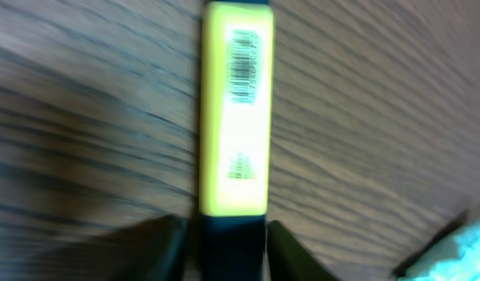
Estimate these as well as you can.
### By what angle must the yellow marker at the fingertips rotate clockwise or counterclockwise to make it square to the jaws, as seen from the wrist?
0 deg

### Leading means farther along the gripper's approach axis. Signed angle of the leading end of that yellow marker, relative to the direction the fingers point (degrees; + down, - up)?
-70

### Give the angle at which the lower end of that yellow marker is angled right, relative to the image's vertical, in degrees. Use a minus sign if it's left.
-1

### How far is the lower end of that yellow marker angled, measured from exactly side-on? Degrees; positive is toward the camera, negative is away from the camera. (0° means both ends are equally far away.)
-6

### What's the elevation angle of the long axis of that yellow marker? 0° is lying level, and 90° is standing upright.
0 deg

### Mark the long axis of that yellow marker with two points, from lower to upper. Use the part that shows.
(232, 280) and (236, 1)

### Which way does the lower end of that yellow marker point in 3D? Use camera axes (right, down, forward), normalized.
[-0.02, 1.00, 0.07]

